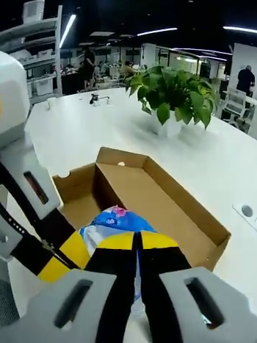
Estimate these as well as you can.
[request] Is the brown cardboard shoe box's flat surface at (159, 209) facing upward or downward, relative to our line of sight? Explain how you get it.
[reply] Normal (right, down, forward): [0.44, -0.81, -0.40]
Result: up
